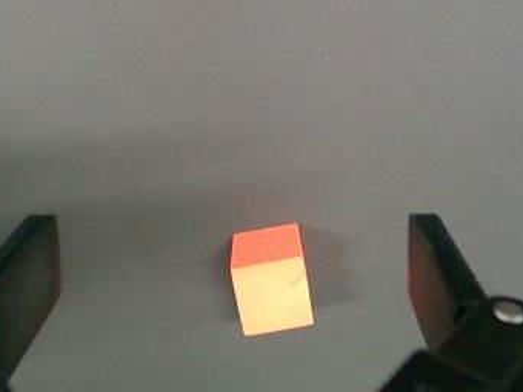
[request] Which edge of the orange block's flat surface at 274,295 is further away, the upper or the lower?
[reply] The lower edge.
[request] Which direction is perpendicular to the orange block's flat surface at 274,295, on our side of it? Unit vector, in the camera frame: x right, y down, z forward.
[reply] (-0.01, 0.38, -0.92)
